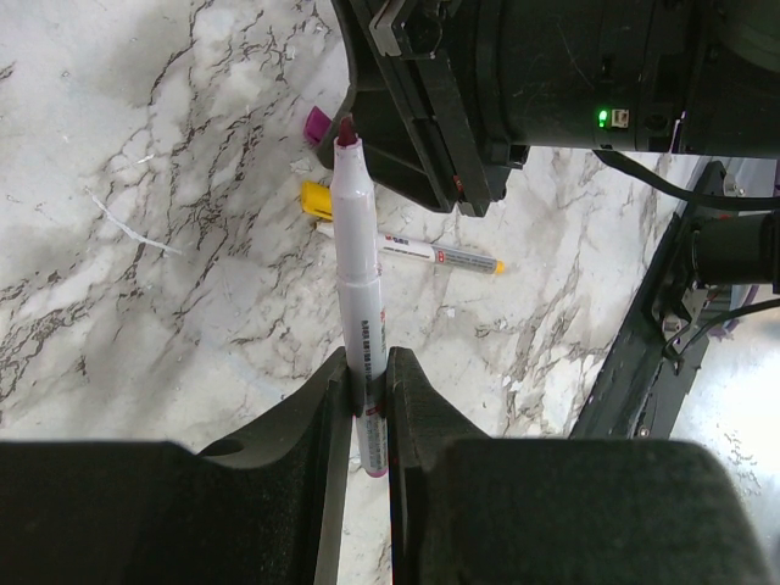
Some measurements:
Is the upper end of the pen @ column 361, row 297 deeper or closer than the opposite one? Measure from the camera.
Closer.
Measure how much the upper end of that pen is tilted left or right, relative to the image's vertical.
5 degrees left.
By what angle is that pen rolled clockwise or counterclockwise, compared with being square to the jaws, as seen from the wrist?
1 degree counterclockwise.
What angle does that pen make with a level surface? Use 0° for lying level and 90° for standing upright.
34 degrees.
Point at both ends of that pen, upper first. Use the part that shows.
column 345, row 117 and column 376, row 477
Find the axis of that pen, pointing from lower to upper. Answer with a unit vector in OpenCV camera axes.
[-0.02, -0.74, -0.67]
